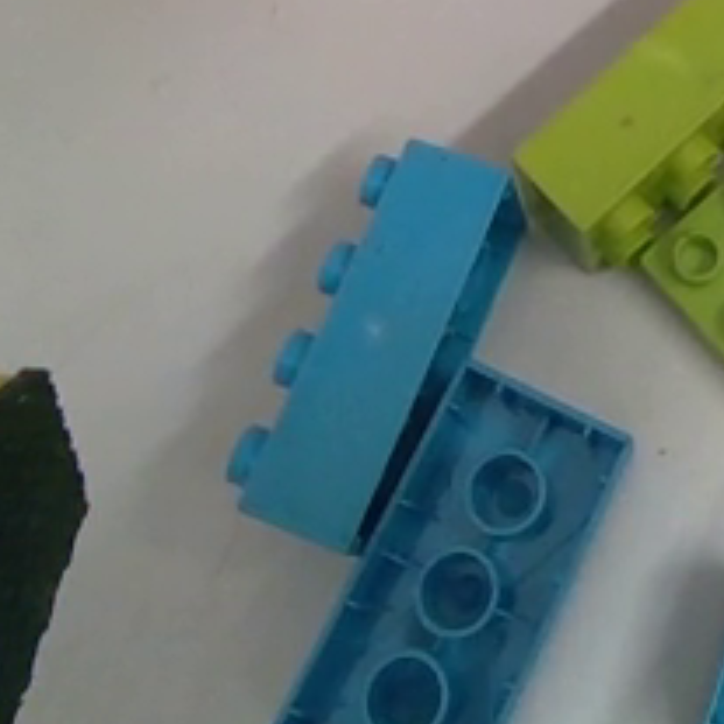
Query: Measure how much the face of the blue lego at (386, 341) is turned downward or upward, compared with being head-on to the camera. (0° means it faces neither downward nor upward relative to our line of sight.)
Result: up by 11°
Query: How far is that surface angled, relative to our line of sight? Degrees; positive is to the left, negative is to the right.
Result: 13
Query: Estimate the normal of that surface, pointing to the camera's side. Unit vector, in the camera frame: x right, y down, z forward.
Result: (-0.24, -0.17, -0.96)
